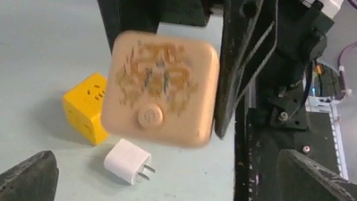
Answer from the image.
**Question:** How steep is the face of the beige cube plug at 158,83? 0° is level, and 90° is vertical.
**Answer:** 33 degrees

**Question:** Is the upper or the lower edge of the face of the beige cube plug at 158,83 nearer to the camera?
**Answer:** The lower edge

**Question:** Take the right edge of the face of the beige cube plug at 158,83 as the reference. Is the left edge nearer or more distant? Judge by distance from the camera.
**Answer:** More distant

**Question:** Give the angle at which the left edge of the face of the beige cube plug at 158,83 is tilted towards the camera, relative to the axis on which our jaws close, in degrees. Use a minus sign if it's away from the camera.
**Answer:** -10

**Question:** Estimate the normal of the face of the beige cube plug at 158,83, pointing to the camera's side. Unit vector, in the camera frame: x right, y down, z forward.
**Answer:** x=-0.15, y=-0.15, z=-0.98

